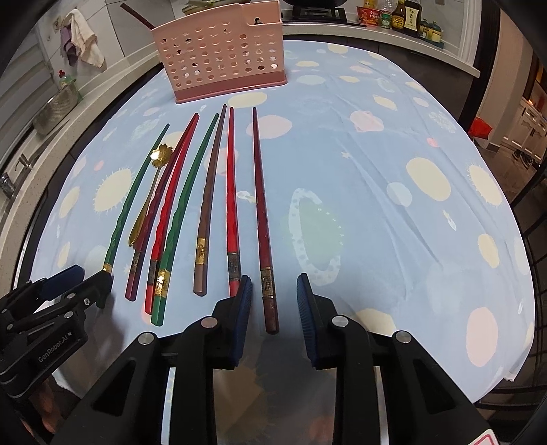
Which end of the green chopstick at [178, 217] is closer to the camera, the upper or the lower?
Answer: lower
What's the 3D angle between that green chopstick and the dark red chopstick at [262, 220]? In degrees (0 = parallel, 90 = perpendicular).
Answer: 7 degrees
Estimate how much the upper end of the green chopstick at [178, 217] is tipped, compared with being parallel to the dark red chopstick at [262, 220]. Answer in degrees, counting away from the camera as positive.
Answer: -3
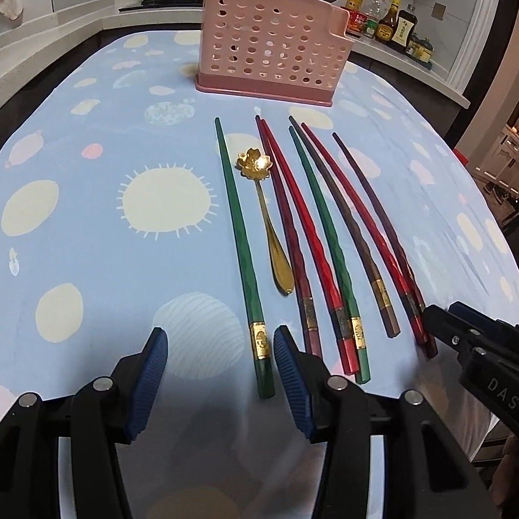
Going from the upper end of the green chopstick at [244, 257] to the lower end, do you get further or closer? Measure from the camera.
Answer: closer
